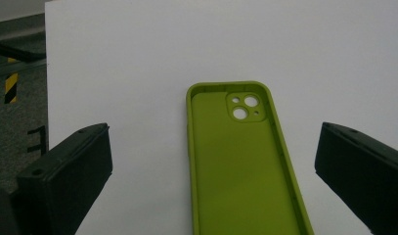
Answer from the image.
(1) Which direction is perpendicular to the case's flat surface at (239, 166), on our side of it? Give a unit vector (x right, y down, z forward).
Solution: [0.02, -0.53, -0.85]
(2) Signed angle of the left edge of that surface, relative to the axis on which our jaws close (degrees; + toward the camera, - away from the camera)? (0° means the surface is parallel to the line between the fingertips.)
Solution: -1
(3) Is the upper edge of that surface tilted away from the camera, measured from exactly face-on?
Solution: Yes
